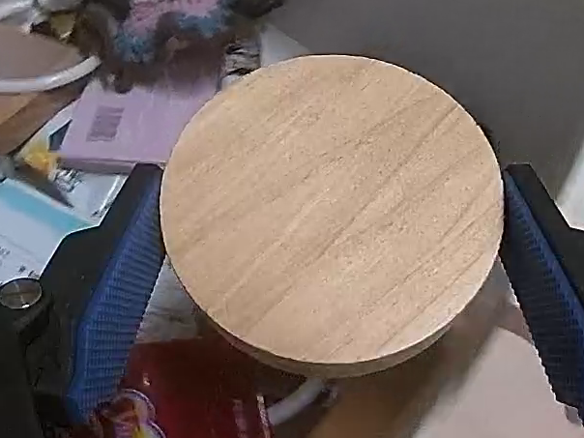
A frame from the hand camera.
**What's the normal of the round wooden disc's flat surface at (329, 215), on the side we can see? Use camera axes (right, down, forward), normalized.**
[-0.06, -0.41, -0.91]

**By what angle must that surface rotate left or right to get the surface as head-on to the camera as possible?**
Turn it right by 1 deg.

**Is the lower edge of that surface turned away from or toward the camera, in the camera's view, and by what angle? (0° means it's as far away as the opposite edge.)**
Toward by 24 deg.

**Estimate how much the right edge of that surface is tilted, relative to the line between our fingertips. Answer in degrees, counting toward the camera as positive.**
0

